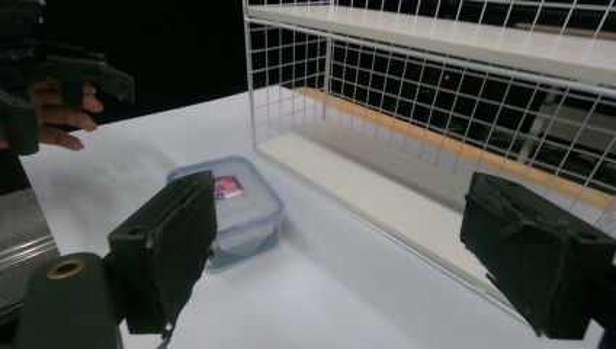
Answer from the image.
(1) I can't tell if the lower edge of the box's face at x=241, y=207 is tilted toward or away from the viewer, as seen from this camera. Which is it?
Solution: toward
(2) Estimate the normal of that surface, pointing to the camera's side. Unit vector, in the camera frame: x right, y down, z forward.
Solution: (0.07, -0.83, -0.55)
